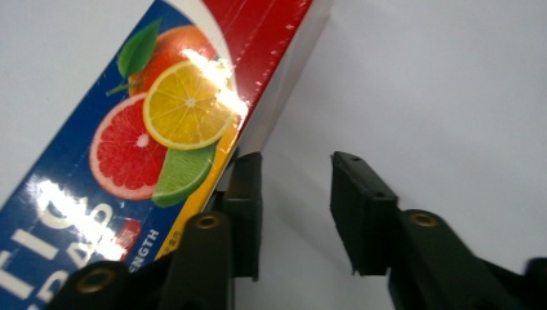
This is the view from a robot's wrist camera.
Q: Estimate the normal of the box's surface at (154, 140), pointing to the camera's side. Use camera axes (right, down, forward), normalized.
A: (0.09, -0.24, -0.97)
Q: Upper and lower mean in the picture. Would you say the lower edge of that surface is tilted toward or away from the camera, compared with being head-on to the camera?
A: Toward
